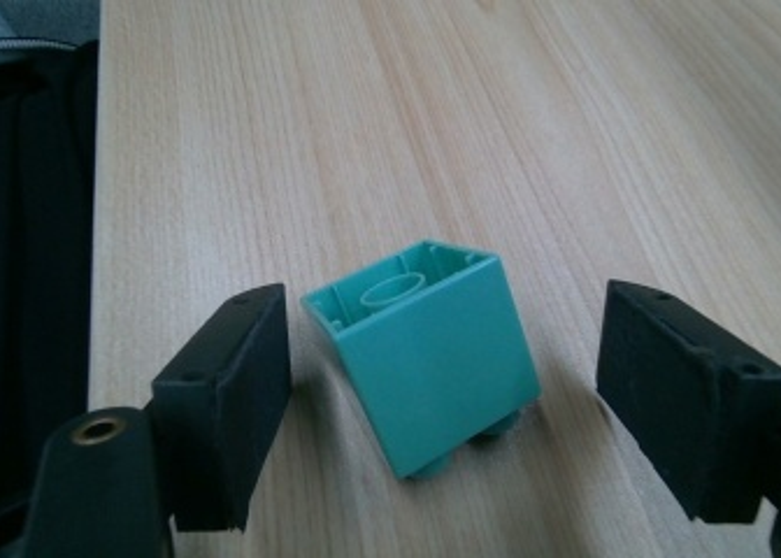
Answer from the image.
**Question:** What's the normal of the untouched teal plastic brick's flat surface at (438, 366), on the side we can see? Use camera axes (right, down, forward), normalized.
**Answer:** (0.28, 0.15, -0.95)

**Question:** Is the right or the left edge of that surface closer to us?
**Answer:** Left

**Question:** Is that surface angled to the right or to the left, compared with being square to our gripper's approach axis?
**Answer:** Right

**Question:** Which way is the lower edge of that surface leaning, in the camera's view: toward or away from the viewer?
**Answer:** Away

